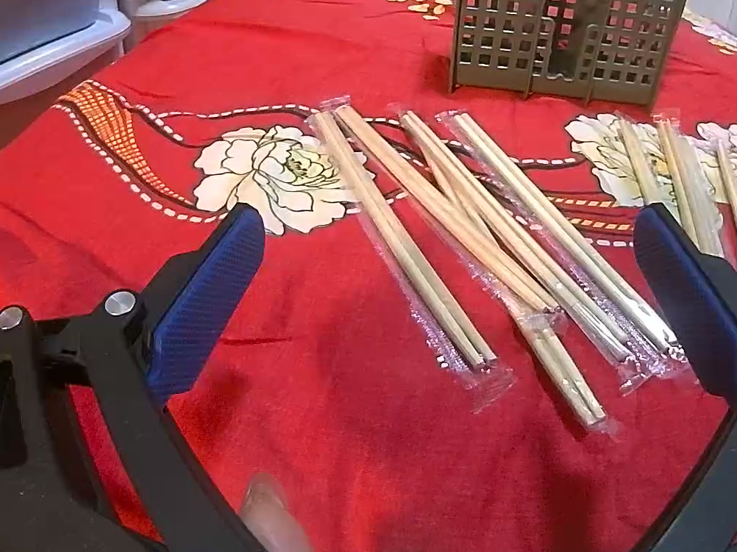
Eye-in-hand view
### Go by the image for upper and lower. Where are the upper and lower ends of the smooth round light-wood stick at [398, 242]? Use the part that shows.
[317, 113] and [487, 365]

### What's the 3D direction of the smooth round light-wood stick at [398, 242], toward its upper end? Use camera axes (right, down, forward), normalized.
x=-0.38, y=-0.69, z=0.61

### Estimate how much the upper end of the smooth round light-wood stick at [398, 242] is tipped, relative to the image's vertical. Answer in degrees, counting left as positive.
34

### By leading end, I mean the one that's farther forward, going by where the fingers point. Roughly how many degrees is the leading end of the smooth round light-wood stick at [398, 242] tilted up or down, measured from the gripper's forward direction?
Up by 12°.

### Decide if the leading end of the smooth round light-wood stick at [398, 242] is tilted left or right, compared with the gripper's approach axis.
Left.

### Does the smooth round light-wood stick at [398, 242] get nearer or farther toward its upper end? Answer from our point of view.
Farther.

